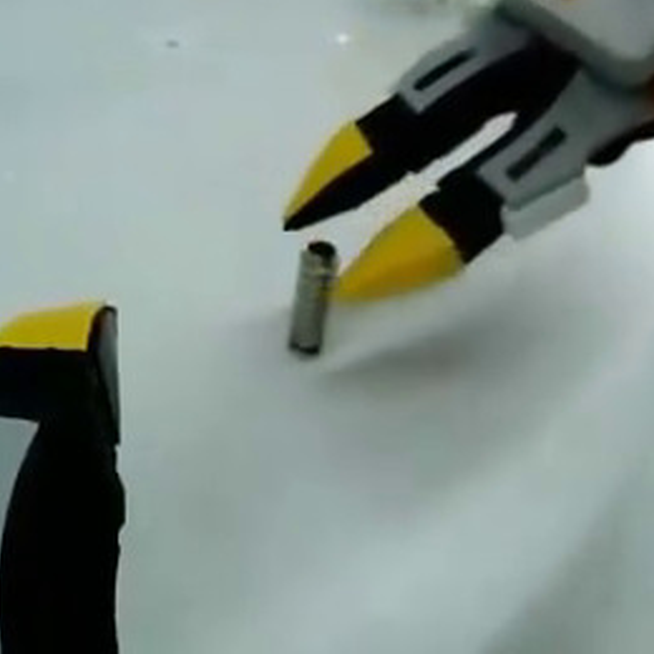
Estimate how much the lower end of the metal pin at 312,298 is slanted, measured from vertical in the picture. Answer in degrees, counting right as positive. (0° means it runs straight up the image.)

-9

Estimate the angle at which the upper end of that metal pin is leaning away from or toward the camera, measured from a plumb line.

Toward by 1 degree.

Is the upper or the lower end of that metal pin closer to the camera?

Upper.

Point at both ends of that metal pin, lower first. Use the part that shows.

303,353 and 321,241

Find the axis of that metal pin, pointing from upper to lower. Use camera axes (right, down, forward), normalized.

[-0.13, 0.67, 0.73]

